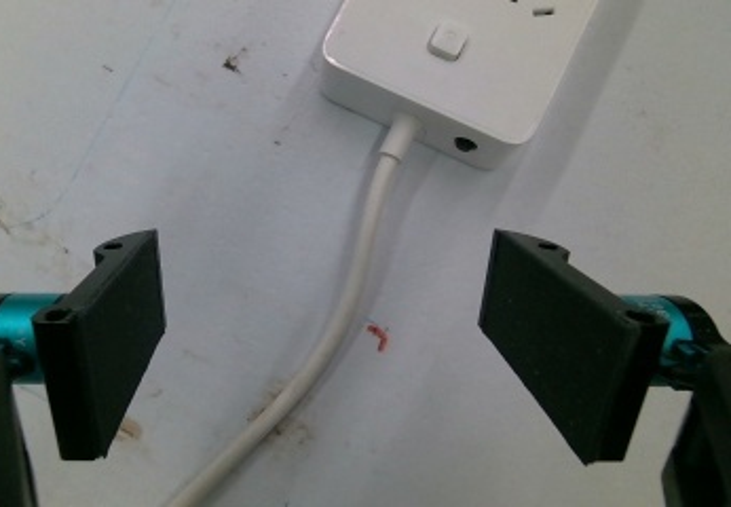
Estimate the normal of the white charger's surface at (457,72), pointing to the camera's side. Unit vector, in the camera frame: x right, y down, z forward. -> (0.11, -0.13, -0.99)
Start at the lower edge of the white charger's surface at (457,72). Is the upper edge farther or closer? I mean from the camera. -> farther
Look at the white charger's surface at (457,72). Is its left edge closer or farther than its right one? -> closer
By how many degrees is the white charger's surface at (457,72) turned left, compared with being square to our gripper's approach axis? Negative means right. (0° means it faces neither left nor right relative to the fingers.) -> 4
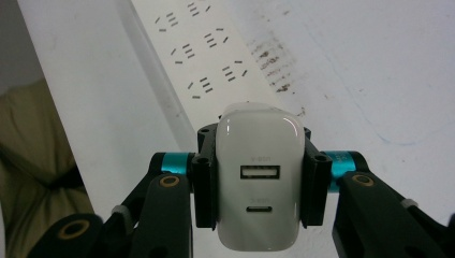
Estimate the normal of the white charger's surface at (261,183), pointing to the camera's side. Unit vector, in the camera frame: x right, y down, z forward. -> (0.00, 0.14, -0.99)
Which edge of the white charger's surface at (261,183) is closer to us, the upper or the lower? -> upper
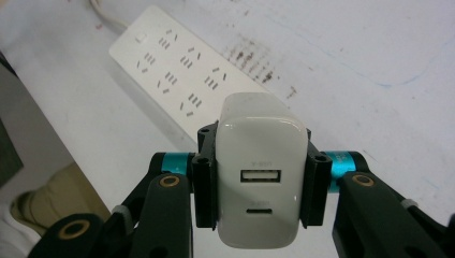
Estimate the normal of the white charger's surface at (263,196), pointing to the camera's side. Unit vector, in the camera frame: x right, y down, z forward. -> (-0.03, 0.26, -0.97)
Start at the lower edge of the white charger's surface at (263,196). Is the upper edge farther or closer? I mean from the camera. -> closer
